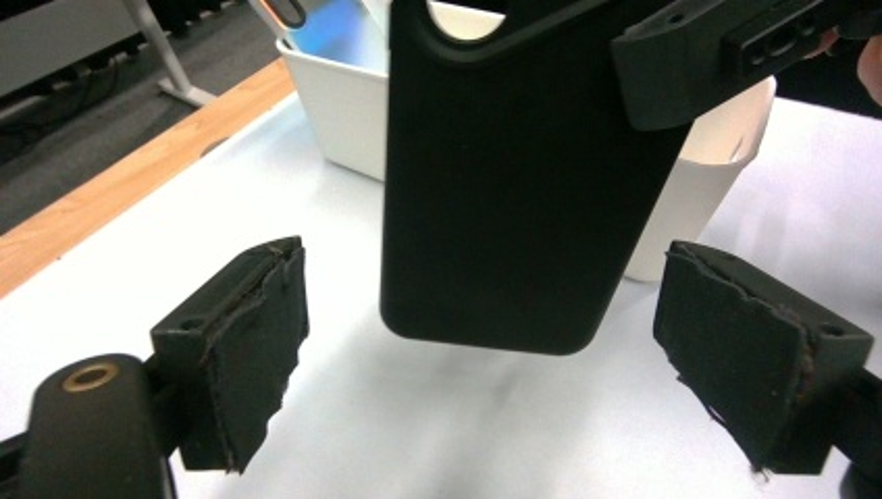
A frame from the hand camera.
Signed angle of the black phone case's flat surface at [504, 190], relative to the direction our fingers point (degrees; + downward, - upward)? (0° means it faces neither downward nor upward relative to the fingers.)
20
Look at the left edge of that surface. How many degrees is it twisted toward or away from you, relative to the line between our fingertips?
5° away
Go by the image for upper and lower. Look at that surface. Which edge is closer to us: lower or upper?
upper
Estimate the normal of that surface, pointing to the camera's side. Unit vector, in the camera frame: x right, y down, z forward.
(-0.09, 0.60, -0.79)
